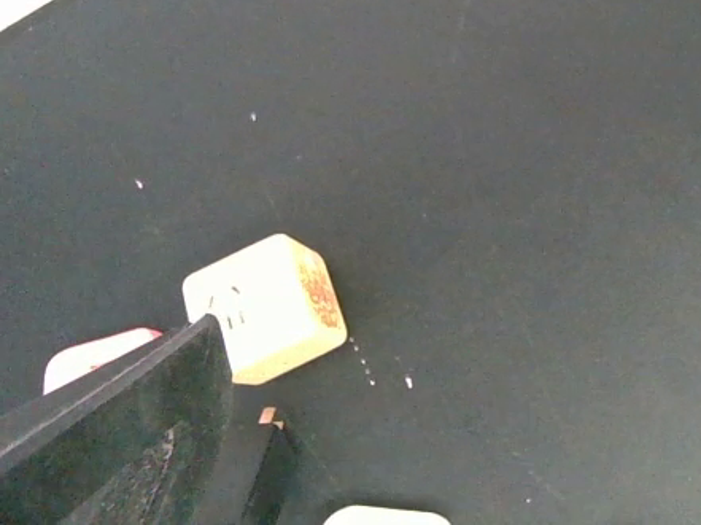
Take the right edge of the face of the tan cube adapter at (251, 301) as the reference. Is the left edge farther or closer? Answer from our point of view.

farther

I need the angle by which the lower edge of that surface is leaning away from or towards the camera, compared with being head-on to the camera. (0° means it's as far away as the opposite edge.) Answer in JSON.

{"direction": "towards", "degrees": 14}

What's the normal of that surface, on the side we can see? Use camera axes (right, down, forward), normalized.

[-0.35, -0.26, -0.90]

